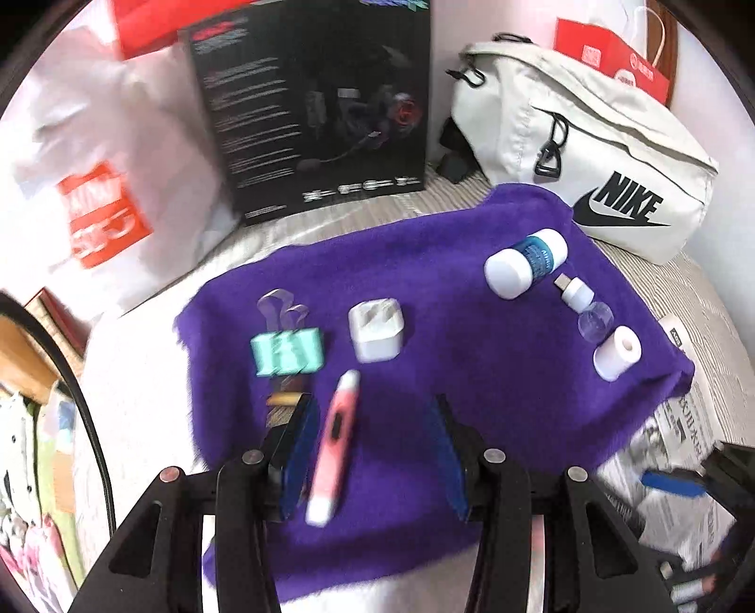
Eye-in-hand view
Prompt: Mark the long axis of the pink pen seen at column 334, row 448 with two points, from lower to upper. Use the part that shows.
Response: column 319, row 527 and column 350, row 369

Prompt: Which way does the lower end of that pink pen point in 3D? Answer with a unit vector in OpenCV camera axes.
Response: x=-0.14, y=0.79, z=-0.60

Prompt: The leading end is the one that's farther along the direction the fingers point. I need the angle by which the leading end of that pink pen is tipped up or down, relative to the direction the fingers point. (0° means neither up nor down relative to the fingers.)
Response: 42° up

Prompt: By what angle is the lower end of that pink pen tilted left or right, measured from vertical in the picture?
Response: 11° left

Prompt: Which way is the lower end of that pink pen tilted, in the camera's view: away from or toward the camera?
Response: toward

